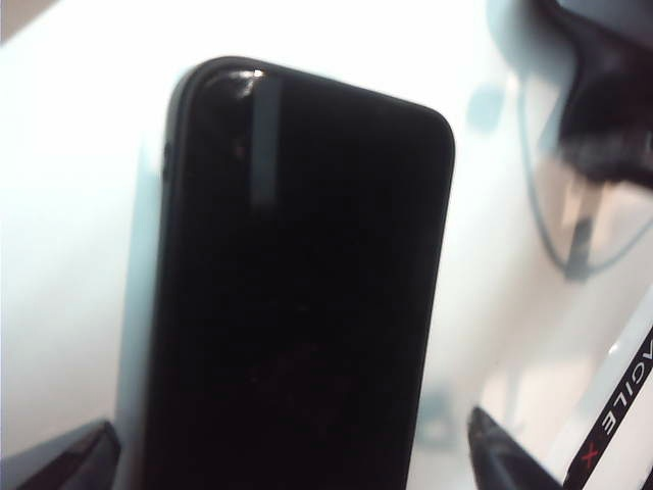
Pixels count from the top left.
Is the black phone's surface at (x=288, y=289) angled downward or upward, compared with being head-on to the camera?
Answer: Down.
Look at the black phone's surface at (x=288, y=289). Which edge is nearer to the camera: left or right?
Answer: Left.
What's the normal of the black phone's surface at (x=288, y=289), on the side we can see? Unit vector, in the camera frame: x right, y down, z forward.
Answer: [0.56, 0.22, -0.80]
